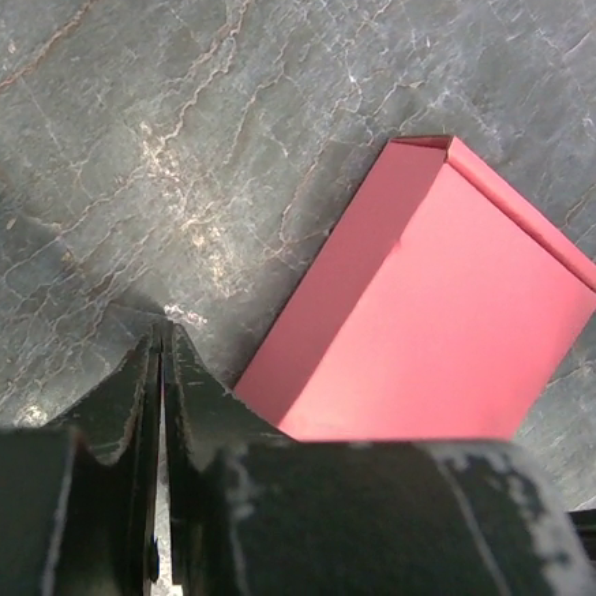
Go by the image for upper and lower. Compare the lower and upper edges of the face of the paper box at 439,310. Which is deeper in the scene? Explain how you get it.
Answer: Normal (right, down, forward): x=0.51, y=0.34, z=-0.79
Result: Lower
